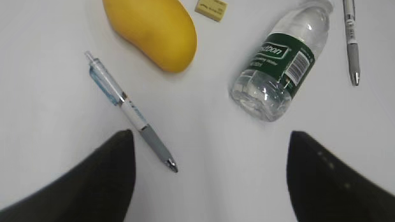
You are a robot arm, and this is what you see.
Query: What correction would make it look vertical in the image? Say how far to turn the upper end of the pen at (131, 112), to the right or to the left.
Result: turn it right by 39°
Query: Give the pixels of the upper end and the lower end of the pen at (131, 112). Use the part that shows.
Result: (83, 53) and (178, 171)
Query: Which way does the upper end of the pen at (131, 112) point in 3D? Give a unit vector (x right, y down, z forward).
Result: [-0.62, -0.77, -0.10]
